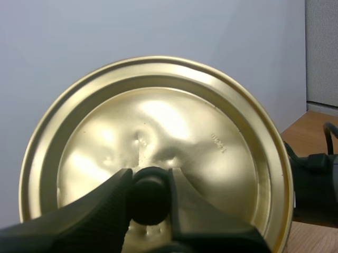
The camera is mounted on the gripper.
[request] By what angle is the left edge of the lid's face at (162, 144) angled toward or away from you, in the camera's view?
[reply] away by 6°
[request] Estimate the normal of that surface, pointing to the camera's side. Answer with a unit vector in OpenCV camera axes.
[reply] (-0.07, -0.07, -0.99)
